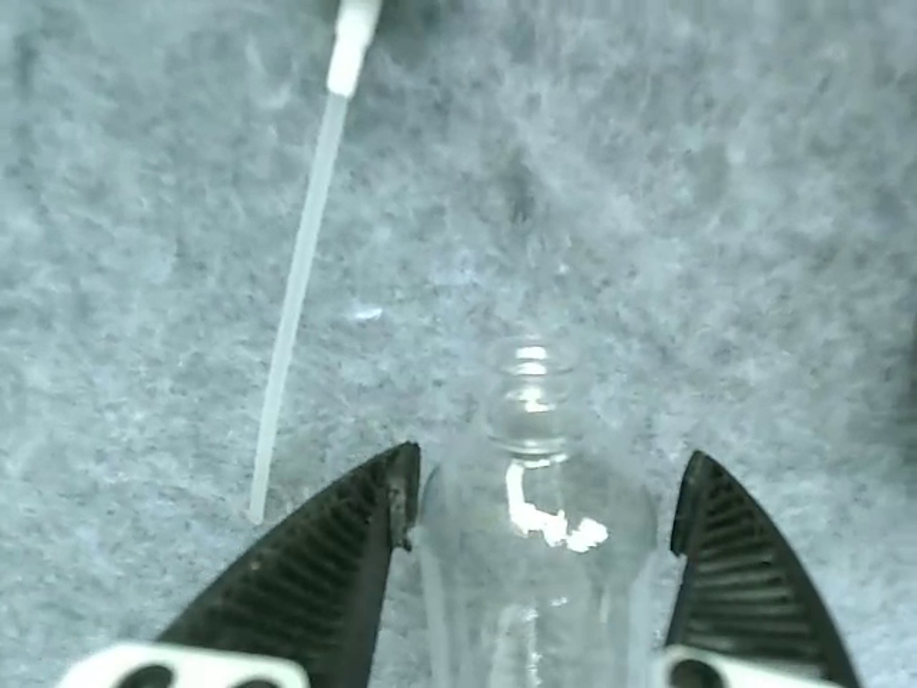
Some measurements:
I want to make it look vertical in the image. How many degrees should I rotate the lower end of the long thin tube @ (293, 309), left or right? turn it right by 12°
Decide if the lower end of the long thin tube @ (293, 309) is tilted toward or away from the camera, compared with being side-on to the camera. away
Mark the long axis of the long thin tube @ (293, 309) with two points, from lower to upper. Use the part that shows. (248, 523) and (336, 95)
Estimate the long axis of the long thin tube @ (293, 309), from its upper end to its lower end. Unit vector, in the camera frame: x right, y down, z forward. (-0.28, 0.88, 0.38)
